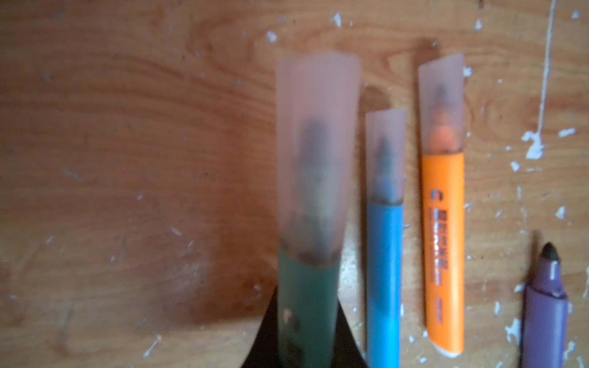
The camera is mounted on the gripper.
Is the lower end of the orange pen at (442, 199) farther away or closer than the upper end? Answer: farther away
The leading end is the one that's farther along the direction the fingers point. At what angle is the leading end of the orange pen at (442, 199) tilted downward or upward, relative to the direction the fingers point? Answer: upward by 74°
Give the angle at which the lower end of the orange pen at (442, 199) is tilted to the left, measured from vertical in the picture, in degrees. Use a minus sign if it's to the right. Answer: 0
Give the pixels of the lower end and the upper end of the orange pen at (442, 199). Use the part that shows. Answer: (443, 355) and (441, 58)
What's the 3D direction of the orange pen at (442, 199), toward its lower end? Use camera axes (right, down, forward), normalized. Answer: x=0.14, y=0.97, z=0.21
